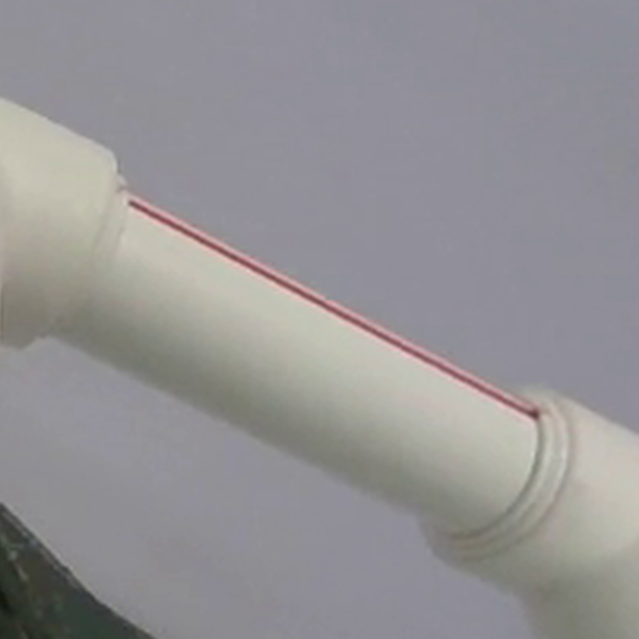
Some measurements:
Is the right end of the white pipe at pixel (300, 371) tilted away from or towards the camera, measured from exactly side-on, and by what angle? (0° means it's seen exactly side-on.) 28 degrees away
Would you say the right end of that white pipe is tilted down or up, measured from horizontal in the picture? down
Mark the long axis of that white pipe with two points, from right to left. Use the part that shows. (523, 490) and (99, 263)
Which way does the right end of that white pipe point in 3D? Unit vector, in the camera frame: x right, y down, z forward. [0.77, 0.45, 0.45]
